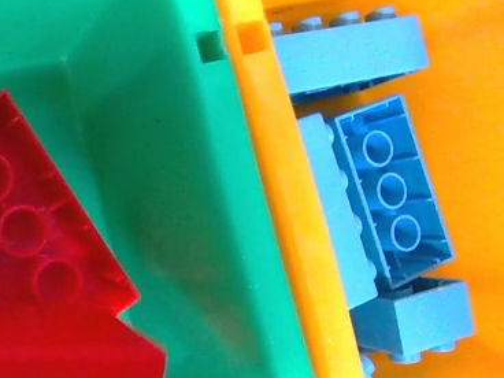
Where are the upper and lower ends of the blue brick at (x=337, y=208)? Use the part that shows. (x=309, y=116) and (x=366, y=305)
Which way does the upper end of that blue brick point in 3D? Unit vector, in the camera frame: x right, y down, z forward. [-0.28, -0.96, -0.08]
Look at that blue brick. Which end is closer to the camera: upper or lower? Upper.
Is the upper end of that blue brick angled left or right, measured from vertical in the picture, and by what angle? 17 degrees left.
